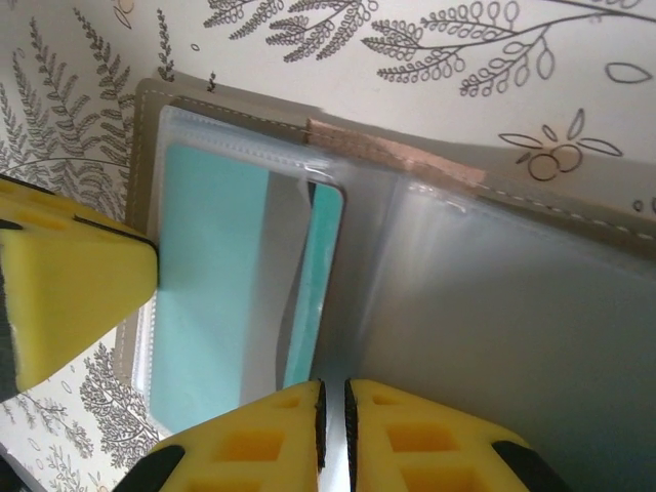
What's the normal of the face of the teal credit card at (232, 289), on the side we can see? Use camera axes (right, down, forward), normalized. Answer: [-0.50, 0.19, -0.84]
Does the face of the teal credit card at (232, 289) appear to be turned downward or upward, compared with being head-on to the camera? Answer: down
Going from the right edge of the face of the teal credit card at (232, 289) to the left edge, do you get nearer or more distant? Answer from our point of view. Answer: more distant
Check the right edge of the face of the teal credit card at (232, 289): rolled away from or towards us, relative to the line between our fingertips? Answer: towards
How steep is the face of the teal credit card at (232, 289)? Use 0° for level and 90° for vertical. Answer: 1 deg
